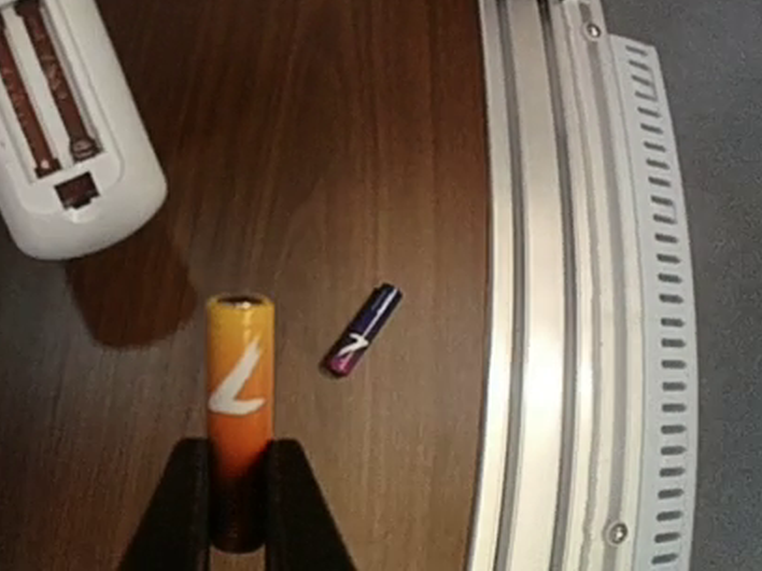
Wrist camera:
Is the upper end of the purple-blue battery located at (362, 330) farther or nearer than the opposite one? farther
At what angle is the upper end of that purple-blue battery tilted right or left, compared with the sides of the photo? right by 35°
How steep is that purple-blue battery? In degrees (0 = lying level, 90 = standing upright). 2°
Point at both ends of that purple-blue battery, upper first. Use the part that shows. (392, 286) and (332, 374)
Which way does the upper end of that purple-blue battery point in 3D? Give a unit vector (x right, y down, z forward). (0.52, -0.77, 0.38)
